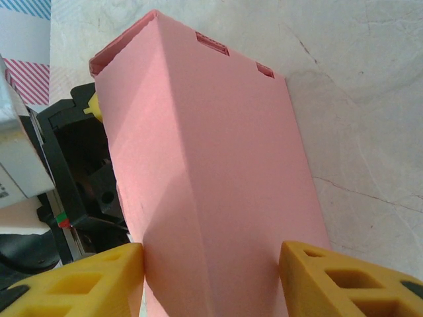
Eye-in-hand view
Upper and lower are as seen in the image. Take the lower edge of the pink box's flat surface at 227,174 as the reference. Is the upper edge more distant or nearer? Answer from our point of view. more distant
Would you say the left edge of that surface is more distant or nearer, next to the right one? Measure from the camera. nearer
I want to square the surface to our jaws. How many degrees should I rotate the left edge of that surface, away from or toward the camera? turn it away from the camera by 47 degrees
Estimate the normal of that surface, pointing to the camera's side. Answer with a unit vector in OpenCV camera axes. x=0.73, y=-0.26, z=-0.63
